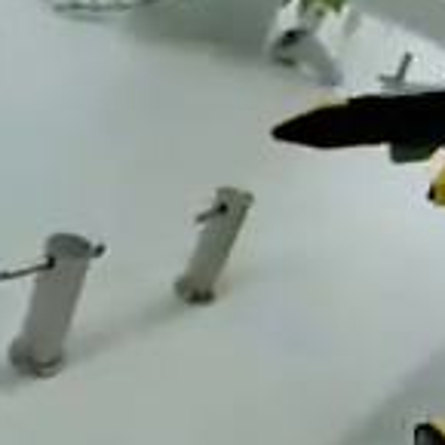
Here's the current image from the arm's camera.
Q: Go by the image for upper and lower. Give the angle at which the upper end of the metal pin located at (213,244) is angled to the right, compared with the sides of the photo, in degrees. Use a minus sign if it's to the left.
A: 21
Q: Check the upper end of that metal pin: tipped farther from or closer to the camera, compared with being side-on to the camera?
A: closer
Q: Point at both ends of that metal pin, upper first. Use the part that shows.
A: (235,187) and (190,301)
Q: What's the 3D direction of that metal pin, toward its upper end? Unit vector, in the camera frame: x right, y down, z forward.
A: (0.32, -0.84, -0.44)
